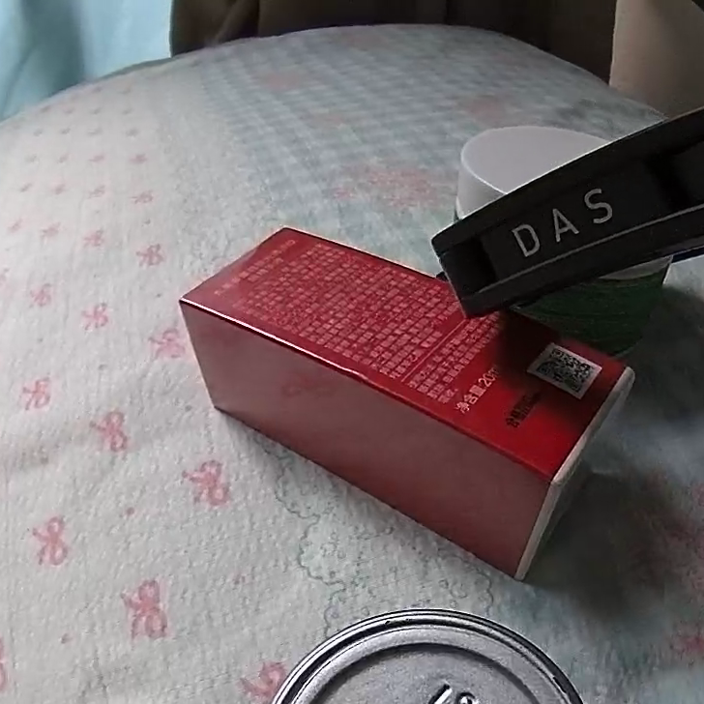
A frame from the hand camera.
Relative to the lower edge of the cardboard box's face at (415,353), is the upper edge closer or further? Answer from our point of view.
Further.
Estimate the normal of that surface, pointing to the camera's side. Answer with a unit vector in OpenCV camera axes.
[-0.06, -0.74, -0.67]
